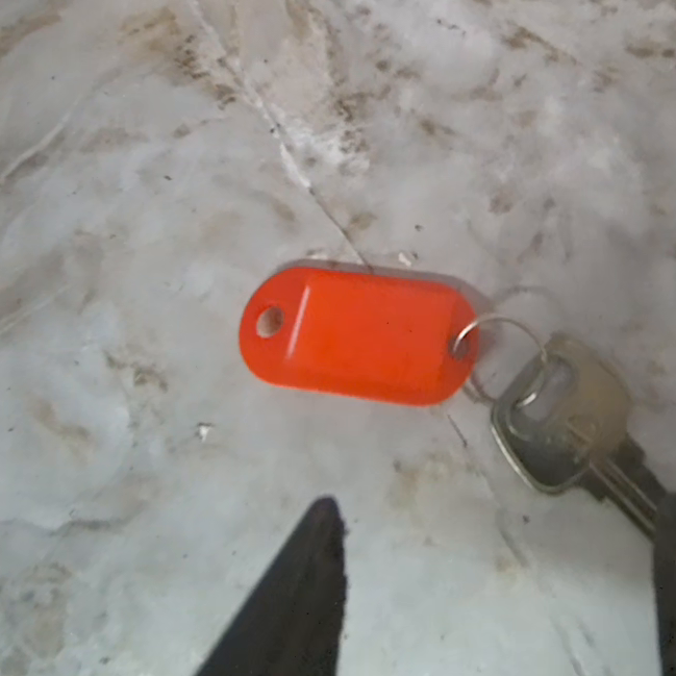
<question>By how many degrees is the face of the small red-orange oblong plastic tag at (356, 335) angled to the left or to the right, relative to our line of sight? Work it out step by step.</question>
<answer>Normal (right, down, forward): x=-0.45, y=-0.17, z=-0.88
Result: 26° to the left</answer>
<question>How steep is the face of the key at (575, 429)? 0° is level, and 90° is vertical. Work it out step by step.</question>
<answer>Normal (right, down, forward): x=-0.40, y=0.07, z=-0.91
Up: x=-0.40, y=0.07, z=-0.91
Result: 0°</answer>
